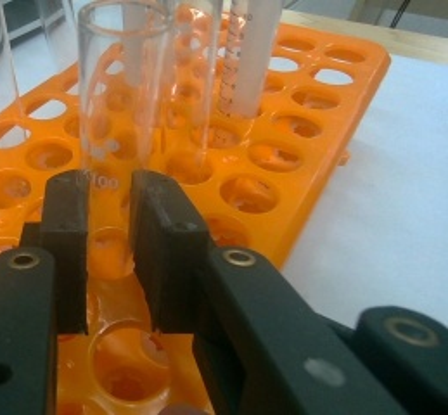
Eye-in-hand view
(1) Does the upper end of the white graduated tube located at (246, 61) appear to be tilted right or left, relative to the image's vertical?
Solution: right
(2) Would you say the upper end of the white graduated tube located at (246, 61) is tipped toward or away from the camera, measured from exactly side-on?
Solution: toward the camera
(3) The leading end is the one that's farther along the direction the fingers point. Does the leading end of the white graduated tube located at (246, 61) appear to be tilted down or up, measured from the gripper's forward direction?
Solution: down
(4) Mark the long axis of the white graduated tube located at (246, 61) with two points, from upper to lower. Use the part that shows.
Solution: (256, 0) and (237, 117)
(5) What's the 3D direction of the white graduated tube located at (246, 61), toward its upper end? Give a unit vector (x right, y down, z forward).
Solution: (0.11, -0.69, -0.72)
